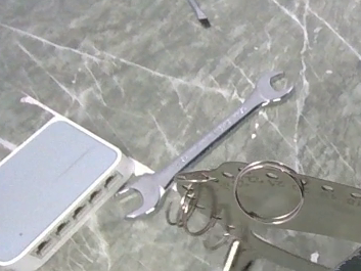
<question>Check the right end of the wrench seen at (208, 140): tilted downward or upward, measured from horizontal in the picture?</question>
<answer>upward</answer>
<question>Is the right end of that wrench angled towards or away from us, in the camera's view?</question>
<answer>away from us</answer>
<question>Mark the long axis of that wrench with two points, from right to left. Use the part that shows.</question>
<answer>(285, 76) and (121, 213)</answer>
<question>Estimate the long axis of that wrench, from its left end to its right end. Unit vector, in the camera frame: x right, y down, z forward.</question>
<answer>(0.74, -0.67, 0.12)</answer>
